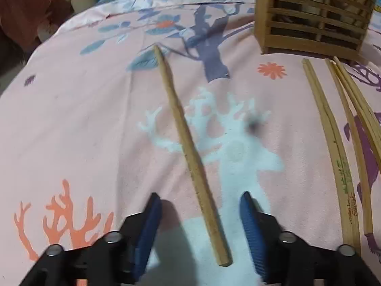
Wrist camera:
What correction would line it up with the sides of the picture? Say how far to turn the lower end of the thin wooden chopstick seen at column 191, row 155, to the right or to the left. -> turn it to the left by 18°
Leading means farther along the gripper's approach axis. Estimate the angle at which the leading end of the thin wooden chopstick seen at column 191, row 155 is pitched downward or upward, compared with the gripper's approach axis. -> upward by 42°
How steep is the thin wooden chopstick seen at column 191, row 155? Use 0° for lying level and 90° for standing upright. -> 1°
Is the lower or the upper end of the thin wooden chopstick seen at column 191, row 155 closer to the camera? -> the lower end
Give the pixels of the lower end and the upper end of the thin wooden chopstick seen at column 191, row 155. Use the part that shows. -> column 227, row 265 and column 157, row 44
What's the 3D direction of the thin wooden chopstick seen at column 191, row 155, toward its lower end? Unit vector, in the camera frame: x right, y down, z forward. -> [0.26, 0.80, -0.55]
